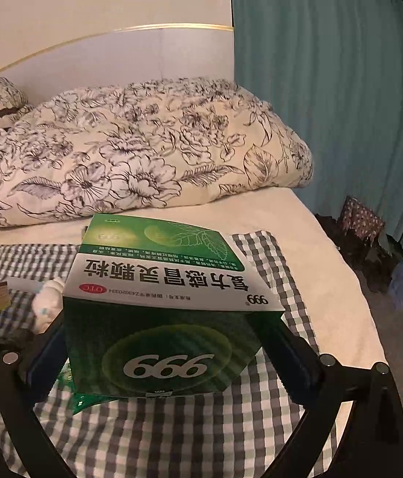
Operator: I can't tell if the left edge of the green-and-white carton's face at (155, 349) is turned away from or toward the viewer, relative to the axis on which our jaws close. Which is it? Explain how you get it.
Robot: Normal (right, down, forward): [0.26, 0.43, -0.86]
Line between the fingertips: [0.99, 0.01, 0.14]
Result: Toward
